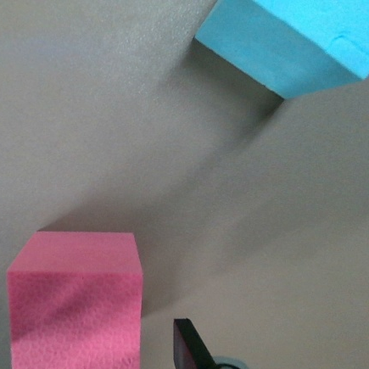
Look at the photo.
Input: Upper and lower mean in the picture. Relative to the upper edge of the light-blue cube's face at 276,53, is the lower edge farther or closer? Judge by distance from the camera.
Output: farther
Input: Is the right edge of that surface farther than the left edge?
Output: no
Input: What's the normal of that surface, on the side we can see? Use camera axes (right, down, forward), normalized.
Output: x=-0.55, y=0.84, z=-0.03
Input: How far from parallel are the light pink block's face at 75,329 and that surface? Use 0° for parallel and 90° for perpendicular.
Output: 88°
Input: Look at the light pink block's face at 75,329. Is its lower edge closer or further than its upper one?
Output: further
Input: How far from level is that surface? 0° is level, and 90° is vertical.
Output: 1°
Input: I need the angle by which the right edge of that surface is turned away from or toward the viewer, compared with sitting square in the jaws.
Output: 2° toward the viewer
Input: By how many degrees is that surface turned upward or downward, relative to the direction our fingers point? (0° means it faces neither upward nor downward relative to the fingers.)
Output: 5° downward
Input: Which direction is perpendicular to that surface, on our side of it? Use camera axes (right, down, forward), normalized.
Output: x=0.22, y=0.14, z=-0.97
